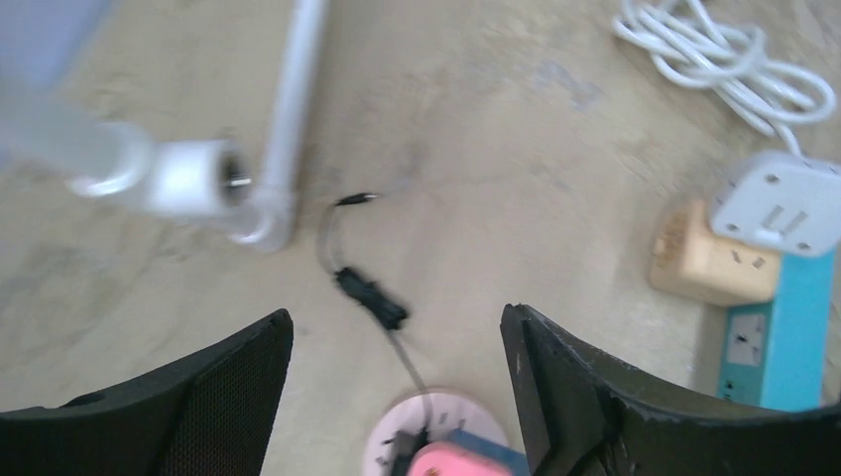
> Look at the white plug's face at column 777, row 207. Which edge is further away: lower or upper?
the lower edge
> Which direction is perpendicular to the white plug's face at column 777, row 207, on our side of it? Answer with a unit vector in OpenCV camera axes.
(-0.31, 0.64, -0.71)
